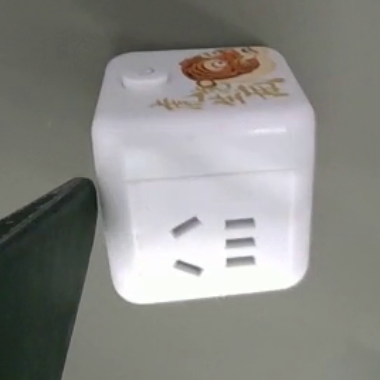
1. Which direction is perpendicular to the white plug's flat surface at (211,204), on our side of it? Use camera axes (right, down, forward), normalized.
x=0.03, y=0.54, z=-0.84
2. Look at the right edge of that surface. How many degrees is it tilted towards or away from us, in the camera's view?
away by 5°
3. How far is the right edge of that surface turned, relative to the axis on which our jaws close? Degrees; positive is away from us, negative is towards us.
7
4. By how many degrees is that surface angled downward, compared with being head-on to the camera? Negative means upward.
34
